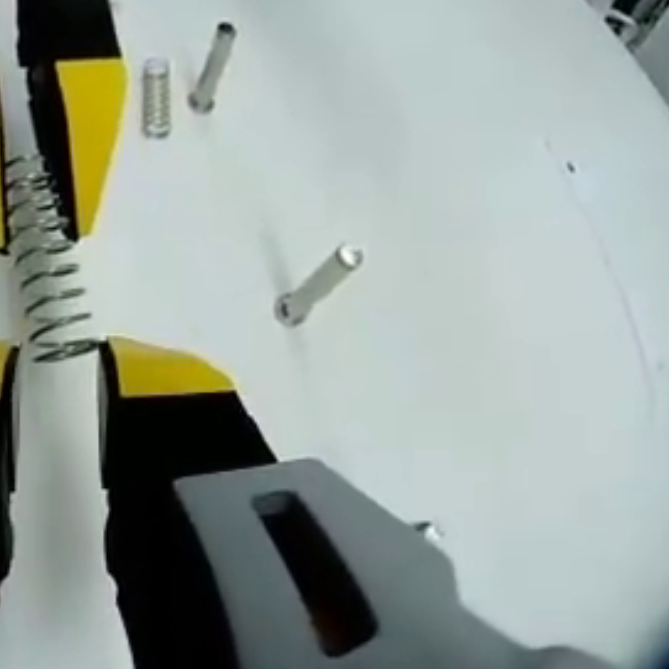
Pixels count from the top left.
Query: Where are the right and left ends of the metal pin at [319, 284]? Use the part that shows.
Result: [358, 246] and [278, 320]
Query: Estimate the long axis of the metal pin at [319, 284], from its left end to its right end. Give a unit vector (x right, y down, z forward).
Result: x=0.51, y=-0.34, z=-0.79
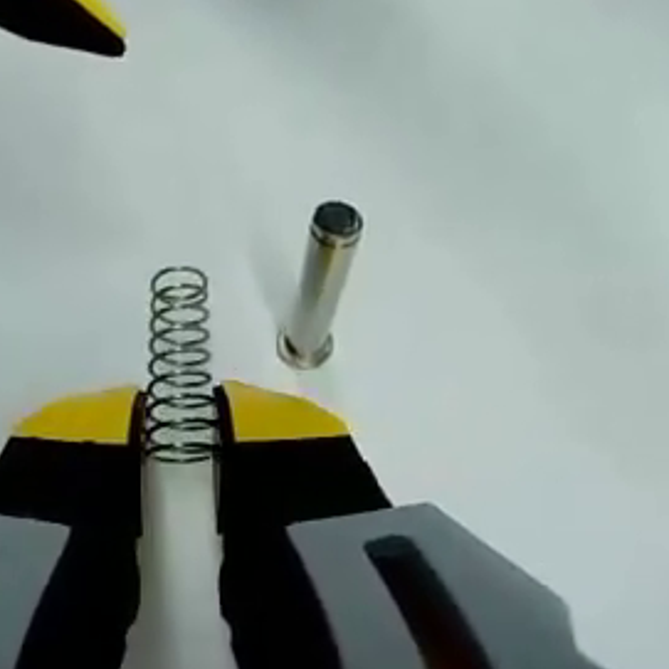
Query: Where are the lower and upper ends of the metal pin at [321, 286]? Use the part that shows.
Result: [297, 367] and [342, 203]
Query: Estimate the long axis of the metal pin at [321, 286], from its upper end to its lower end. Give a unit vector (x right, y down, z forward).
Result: x=-0.17, y=0.48, z=0.86
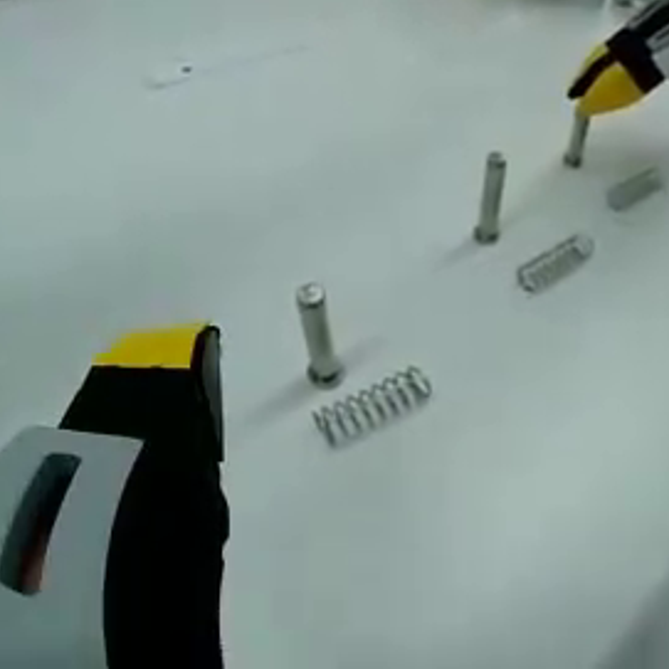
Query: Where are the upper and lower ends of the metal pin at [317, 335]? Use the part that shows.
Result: [307, 284] and [328, 386]
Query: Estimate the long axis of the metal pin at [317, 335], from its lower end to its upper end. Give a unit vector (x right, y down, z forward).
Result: x=-0.08, y=-0.61, z=-0.79
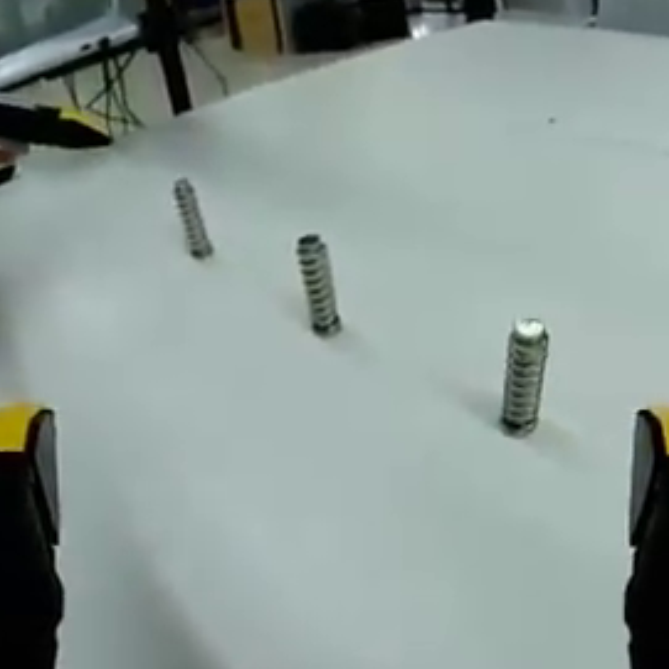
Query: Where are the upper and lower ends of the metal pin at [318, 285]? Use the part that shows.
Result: [309, 234] and [328, 335]
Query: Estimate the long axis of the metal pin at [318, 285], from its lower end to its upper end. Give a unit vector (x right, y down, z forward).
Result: x=-0.14, y=-0.75, z=-0.65
